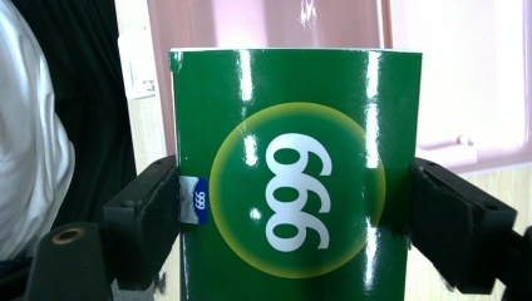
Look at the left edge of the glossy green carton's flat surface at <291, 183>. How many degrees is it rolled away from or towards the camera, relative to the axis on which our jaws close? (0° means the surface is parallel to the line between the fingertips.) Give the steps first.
Normal (right, down, forward): x=0.00, y=0.15, z=-0.99
Line between the fingertips: x=1.00, y=0.01, z=0.01
Result: 1° away from the camera
